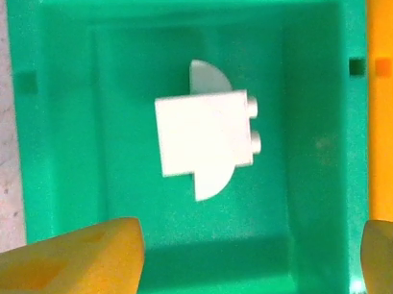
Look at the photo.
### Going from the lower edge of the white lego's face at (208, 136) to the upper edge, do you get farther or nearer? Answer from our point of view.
Nearer.

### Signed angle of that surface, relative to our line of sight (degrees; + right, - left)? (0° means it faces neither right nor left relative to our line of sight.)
1

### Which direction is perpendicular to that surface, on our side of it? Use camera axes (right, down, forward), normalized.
[0.00, 0.18, -0.98]

